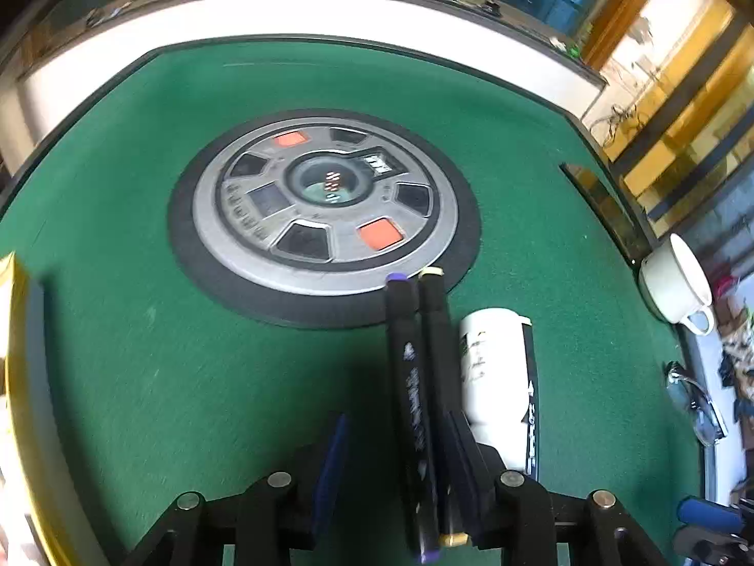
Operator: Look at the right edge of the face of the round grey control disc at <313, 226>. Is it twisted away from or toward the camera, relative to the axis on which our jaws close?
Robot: Away from the camera
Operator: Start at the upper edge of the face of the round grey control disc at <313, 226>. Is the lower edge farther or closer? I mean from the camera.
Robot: Closer
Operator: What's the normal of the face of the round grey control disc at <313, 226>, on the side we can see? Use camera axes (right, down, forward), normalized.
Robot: x=0.21, y=-0.52, z=-0.83
